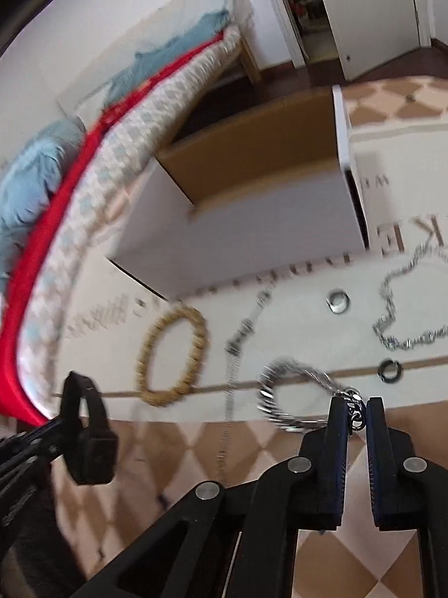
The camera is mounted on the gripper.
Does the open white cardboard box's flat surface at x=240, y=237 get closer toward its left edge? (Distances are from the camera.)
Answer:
No
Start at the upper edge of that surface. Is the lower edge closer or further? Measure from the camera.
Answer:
Further
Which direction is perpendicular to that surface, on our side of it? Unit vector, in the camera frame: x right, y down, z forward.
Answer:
[-0.08, 0.88, -0.46]
